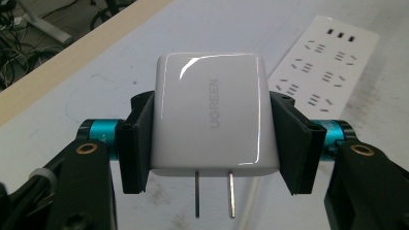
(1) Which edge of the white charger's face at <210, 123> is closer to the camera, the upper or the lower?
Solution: Lower.
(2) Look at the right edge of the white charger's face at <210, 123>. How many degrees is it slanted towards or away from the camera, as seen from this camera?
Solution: 2 deg away.
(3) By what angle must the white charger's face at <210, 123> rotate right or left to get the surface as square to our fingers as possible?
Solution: Turn it 4 deg right.
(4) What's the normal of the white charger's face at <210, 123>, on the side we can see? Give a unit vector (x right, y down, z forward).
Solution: x=0.01, y=-0.31, z=-0.95
